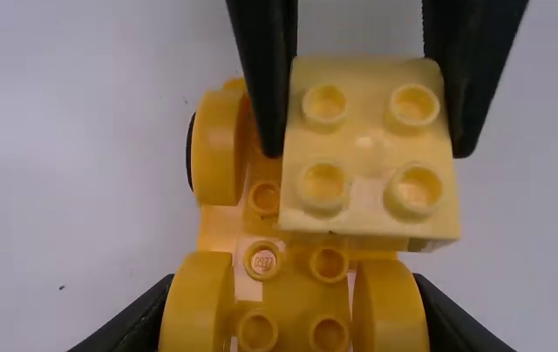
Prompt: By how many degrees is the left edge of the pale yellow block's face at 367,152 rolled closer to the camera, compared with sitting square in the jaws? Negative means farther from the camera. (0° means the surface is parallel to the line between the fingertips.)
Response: -2

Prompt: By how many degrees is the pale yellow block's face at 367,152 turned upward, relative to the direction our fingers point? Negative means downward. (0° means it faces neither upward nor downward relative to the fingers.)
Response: 43

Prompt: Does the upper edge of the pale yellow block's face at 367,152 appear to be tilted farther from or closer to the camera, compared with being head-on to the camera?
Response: Farther

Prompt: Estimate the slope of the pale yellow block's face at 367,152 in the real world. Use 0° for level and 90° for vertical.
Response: 4 degrees

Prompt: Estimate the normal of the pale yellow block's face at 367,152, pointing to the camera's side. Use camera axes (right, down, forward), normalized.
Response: x=-0.05, y=-0.29, z=-0.96

